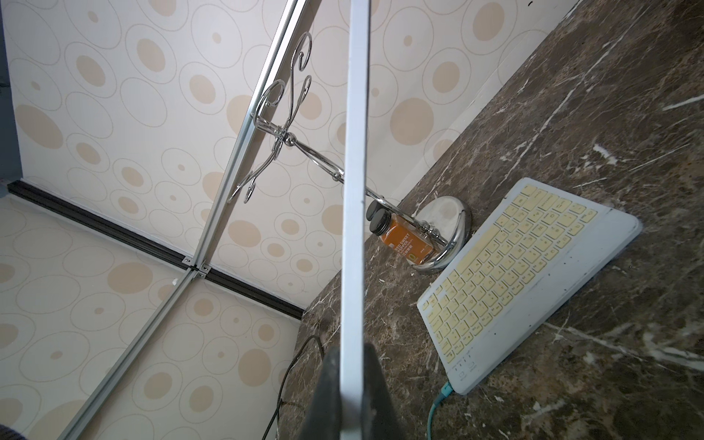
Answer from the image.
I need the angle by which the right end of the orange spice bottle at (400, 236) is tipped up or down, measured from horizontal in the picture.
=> 39° down
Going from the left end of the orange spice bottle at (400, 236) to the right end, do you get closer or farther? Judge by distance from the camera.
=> Farther
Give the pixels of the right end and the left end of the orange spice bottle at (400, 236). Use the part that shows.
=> (429, 260) and (373, 214)
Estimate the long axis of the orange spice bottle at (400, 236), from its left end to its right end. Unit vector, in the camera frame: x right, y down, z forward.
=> x=0.78, y=0.57, z=0.25
